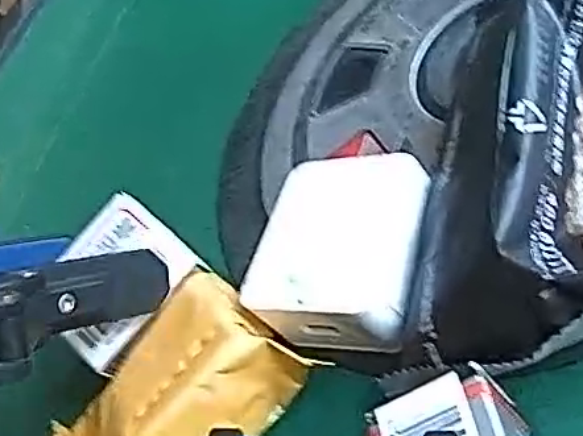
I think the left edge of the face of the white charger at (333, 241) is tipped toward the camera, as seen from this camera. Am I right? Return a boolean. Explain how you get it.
Normal (right, down, forward): [-0.55, -0.56, -0.62]
Result: False
